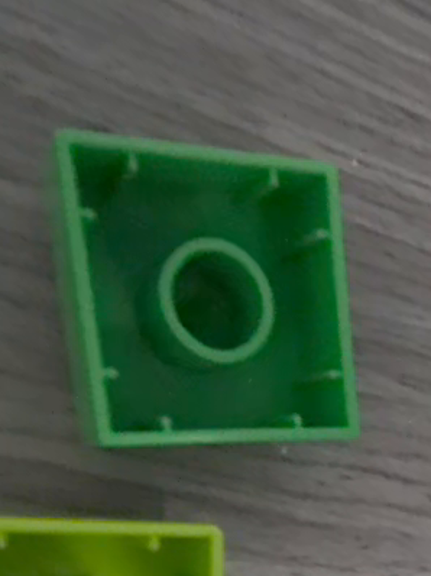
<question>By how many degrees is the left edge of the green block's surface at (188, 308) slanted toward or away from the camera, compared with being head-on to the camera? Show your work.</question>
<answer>Normal (right, down, forward): x=0.25, y=-0.16, z=-0.96
Result: 13 degrees toward</answer>
